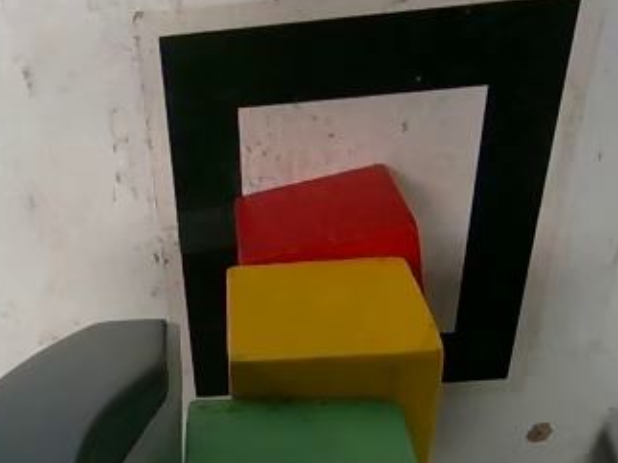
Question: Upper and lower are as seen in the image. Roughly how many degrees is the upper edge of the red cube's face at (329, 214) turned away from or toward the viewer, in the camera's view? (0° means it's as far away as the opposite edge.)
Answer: Away by 68°.

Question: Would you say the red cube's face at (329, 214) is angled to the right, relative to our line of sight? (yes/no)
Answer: No.

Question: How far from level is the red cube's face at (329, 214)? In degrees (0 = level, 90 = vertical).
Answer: 89°.

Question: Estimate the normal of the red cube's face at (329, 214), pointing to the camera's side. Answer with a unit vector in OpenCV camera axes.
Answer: (-0.13, -0.91, -0.38)

